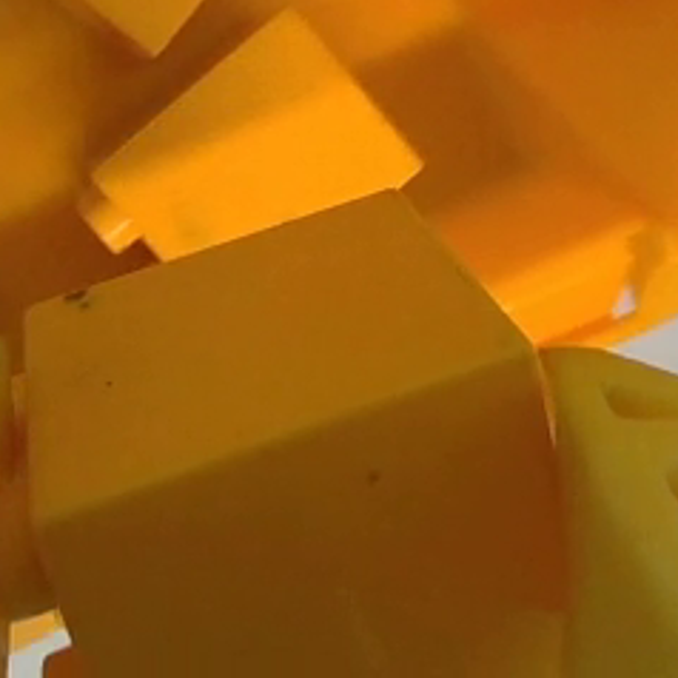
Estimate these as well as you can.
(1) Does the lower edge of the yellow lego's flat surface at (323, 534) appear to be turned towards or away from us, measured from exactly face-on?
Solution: away
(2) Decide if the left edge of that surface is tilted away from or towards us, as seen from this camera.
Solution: towards
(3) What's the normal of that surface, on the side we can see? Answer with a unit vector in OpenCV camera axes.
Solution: [0.26, 0.49, -0.84]
